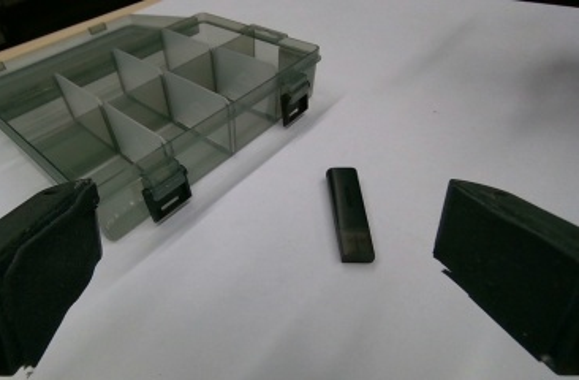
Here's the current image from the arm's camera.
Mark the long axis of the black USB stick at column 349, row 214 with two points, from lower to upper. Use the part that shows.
column 359, row 263 and column 340, row 166

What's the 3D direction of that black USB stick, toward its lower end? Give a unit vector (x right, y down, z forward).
x=0.04, y=0.75, z=-0.66

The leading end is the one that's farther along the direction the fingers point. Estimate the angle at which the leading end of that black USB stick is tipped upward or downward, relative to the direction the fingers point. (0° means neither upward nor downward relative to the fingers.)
up by 31°

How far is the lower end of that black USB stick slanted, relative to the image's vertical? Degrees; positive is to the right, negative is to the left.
11

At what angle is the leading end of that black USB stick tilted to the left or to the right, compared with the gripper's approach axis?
right by 3°

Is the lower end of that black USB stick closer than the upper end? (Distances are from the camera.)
yes

